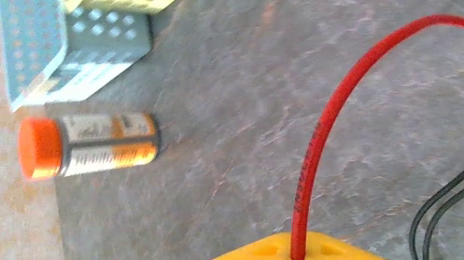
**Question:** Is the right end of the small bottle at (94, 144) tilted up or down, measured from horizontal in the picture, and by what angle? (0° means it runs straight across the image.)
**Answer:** Up by 6 degrees

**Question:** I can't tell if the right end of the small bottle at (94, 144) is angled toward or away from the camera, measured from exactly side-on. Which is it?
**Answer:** Away from the camera

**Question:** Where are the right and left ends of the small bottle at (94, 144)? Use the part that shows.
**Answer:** (158, 137) and (18, 152)

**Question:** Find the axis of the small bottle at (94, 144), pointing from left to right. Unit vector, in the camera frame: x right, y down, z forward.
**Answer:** x=0.78, y=-0.08, z=0.62

